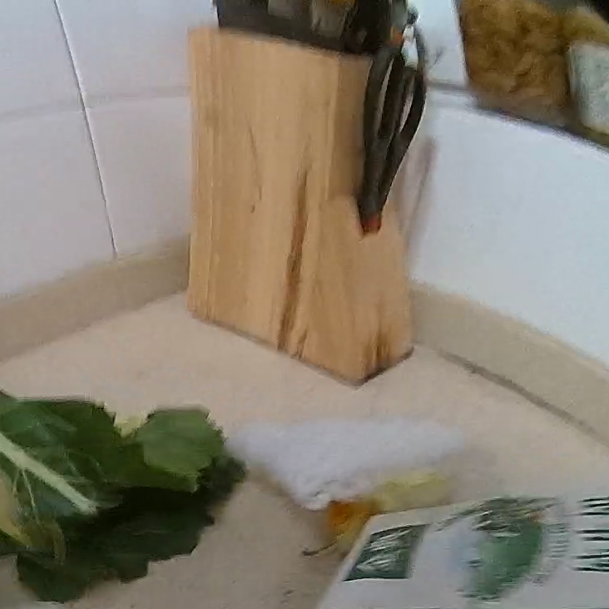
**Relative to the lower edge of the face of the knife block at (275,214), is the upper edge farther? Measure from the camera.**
No

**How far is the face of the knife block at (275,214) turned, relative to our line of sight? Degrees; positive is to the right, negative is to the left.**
-39

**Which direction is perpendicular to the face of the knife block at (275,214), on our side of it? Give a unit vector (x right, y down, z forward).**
[-0.60, 0.27, -0.75]

